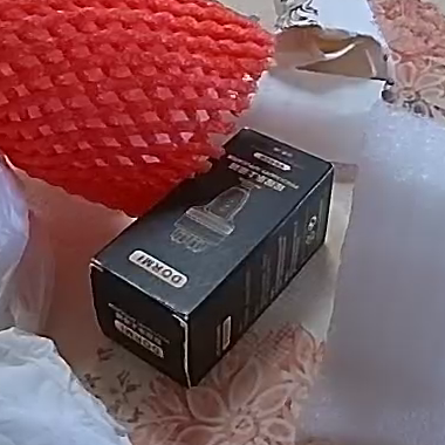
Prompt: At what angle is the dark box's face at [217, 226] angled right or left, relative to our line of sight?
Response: Right by 1°

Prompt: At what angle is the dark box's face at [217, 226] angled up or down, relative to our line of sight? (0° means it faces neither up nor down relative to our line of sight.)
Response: Up by 44°

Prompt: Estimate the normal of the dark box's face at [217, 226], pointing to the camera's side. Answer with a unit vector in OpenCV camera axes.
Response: [0.02, -0.70, -0.71]

